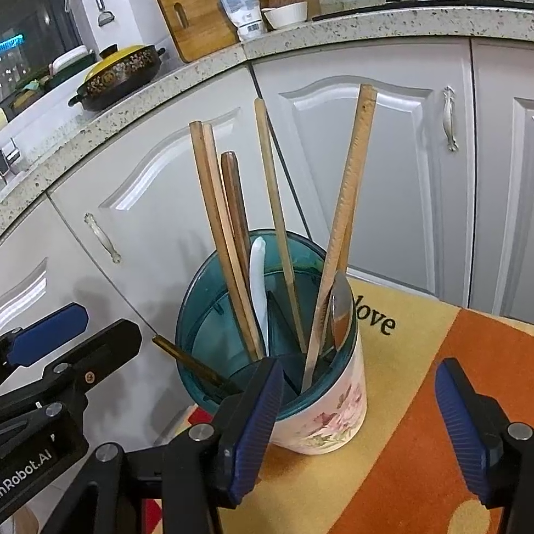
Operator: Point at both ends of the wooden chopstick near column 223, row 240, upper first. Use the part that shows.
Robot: column 199, row 120 and column 258, row 360
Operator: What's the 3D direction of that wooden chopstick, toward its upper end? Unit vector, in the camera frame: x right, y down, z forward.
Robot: x=-0.23, y=-0.94, z=-0.24
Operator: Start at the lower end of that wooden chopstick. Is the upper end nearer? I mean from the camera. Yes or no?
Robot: Yes
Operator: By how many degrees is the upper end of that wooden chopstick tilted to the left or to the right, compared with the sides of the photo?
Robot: Left by 14°
